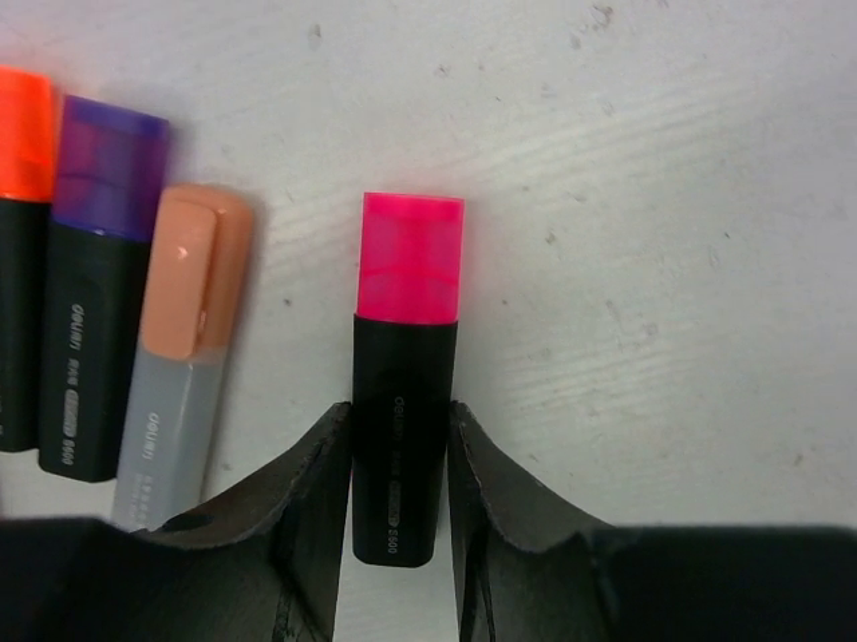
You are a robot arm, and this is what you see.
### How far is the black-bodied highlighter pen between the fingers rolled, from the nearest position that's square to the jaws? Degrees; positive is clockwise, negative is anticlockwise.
4

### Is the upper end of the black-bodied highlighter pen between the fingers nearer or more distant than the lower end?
nearer

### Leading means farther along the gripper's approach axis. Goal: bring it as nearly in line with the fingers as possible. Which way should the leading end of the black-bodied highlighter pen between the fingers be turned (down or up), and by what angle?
turn it down by 53 degrees

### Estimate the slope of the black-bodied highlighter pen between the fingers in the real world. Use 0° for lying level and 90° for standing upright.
1 degree

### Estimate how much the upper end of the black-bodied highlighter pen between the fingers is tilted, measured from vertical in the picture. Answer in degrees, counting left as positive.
-3

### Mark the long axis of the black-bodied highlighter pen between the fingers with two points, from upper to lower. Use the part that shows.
(412, 195) and (393, 566)

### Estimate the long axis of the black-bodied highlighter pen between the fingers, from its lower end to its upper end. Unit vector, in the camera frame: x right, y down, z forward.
x=0.06, y=-0.98, z=-0.19

